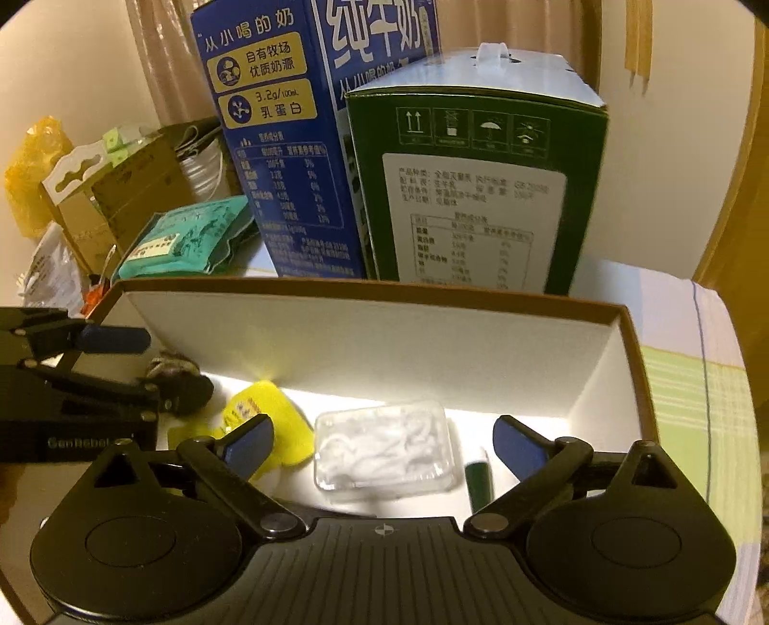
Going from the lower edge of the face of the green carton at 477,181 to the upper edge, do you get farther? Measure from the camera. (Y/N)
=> N
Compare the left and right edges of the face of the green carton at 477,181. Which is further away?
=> Left
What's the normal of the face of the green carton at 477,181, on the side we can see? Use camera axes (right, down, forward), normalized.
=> x=-0.37, y=0.70, z=-0.61
